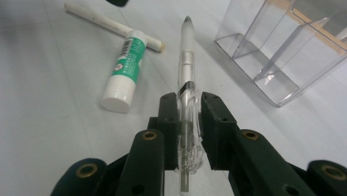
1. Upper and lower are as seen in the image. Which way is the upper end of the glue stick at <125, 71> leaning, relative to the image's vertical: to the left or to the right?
right
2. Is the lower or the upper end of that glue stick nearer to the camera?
lower
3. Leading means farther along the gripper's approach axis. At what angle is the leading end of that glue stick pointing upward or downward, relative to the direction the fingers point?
up by 38°
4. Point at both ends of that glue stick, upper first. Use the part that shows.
<138, 30> and <113, 111>
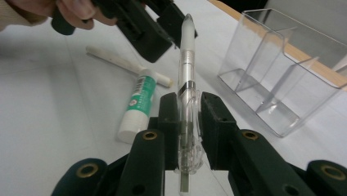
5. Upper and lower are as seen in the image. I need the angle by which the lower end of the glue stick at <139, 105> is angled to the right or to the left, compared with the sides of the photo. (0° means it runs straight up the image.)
left by 19°
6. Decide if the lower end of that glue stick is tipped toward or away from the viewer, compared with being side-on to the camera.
toward
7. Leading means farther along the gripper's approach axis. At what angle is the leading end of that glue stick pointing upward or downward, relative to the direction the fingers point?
up by 28°
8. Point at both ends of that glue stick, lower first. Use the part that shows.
<126, 142> and <151, 70>
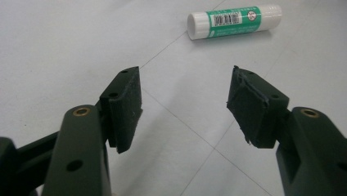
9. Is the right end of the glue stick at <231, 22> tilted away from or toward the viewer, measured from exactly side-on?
away
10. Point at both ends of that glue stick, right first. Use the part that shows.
<281, 16> and <187, 27>
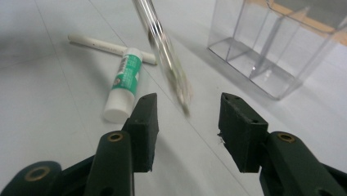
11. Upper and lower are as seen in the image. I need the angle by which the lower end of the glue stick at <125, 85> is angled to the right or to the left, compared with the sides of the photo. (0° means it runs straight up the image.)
left by 14°
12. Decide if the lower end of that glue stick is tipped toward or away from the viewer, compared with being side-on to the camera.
toward
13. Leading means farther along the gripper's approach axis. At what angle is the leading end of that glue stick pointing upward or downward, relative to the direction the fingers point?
up by 33°
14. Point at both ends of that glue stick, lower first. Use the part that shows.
<116, 123> and <135, 48>
